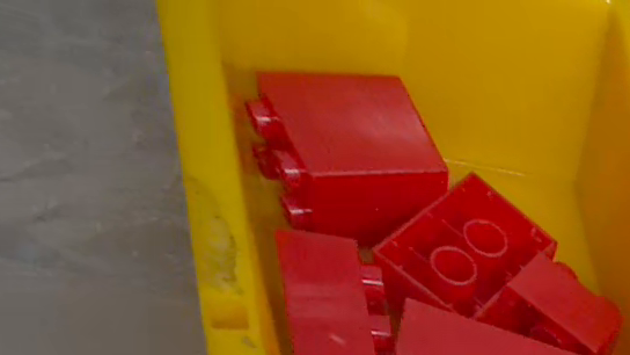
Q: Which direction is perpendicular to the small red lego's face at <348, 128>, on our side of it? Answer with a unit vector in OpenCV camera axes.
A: x=0.00, y=-0.62, z=-0.79
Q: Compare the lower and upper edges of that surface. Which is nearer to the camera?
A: the lower edge
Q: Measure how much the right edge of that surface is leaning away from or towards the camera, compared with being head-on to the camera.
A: 3 degrees away from the camera
